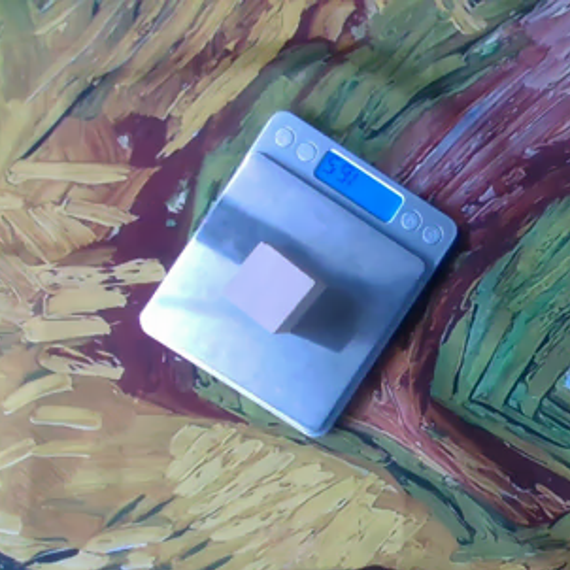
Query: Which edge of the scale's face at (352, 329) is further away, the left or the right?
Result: Left
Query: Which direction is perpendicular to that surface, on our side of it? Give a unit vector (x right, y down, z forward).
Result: [-0.25, -0.07, -0.97]
